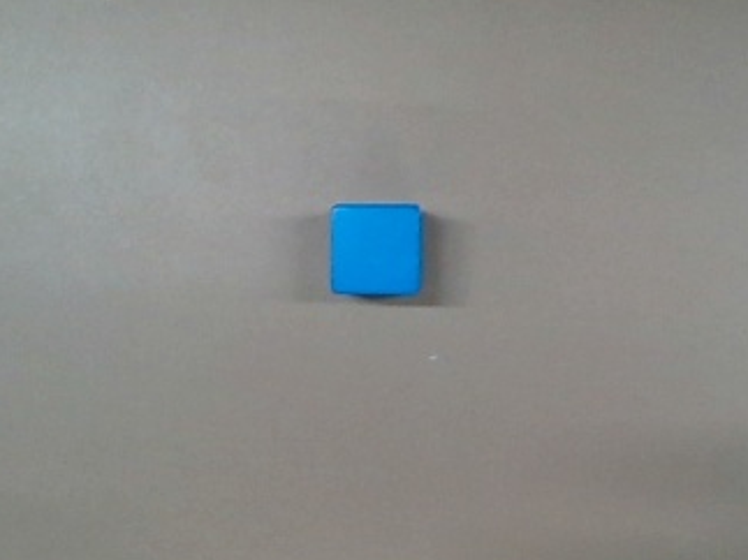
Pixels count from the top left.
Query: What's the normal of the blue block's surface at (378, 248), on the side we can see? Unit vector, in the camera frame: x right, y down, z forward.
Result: x=-0.08, y=0.01, z=-1.00
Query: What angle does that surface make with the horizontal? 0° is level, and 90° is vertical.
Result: 1 degree
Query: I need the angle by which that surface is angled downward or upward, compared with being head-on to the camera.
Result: 2 degrees up
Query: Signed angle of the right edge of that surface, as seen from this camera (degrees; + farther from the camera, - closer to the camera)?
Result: -4
